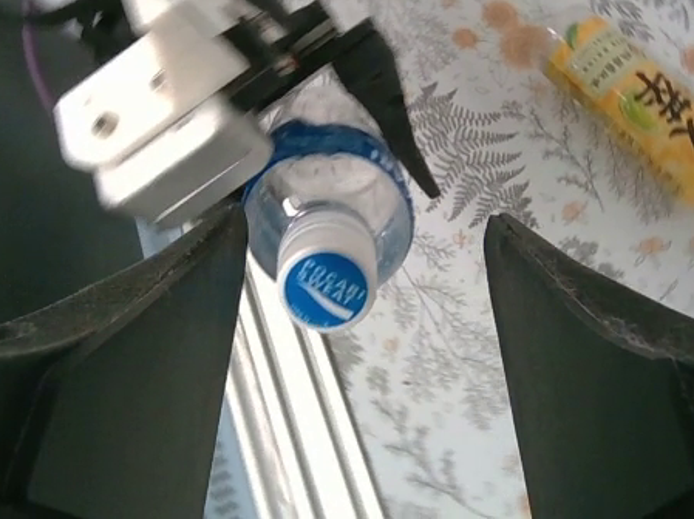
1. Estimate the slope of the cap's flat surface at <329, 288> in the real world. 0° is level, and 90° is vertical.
41 degrees.
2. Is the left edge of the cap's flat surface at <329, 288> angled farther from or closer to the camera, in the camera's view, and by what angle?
20 degrees closer.
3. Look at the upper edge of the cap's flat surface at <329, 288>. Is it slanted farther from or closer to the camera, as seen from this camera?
Closer.
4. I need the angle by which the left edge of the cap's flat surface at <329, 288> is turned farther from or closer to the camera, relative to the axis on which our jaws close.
23 degrees closer.
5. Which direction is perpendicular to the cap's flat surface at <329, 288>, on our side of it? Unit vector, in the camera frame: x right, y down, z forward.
x=0.36, y=0.17, z=-0.92
